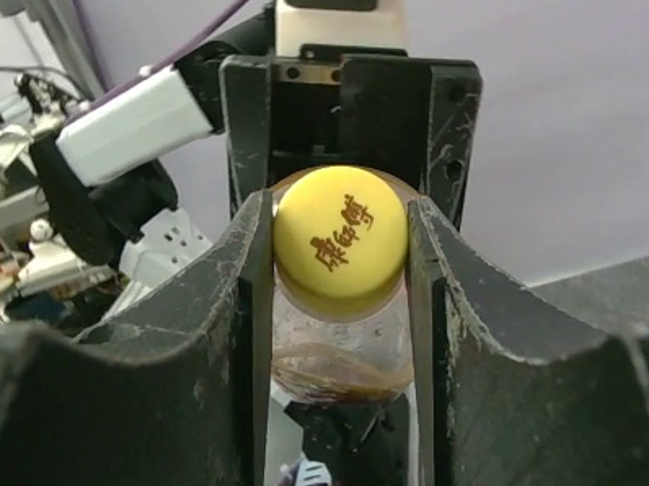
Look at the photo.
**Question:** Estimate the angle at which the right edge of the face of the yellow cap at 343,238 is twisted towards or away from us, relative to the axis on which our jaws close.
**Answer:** Away by 2°

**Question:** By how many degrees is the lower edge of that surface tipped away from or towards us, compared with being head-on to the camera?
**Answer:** Towards by 8°

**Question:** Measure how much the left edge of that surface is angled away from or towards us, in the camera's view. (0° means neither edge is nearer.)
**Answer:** Towards by 2°

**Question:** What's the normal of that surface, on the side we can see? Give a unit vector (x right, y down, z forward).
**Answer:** [0.00, -0.13, -0.99]

